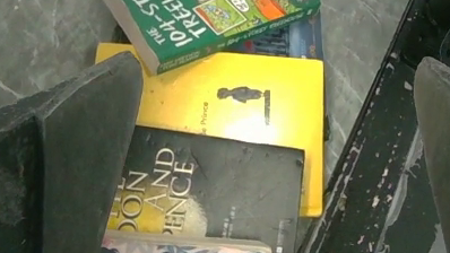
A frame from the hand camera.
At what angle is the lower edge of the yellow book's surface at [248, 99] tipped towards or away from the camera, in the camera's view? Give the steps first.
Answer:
Normal (right, down, forward): (0.19, -0.07, -0.98)
Result: 7 deg towards the camera
